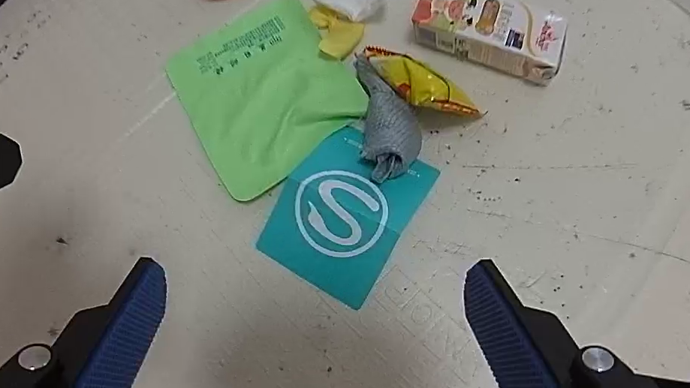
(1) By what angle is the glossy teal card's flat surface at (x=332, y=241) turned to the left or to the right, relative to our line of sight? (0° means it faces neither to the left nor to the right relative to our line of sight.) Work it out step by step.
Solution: Normal (right, down, forward): [-0.30, 0.01, -0.95]
Result: To the left by 19 degrees.
